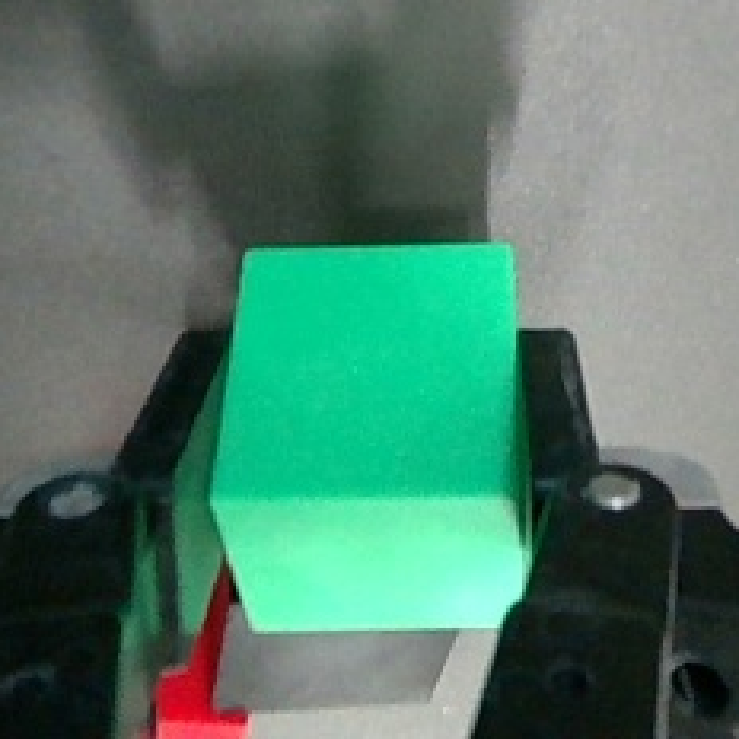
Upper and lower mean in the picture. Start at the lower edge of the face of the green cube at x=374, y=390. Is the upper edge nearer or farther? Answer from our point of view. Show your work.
Normal (right, down, forward): [-0.07, -0.57, -0.82]
Result: Farther
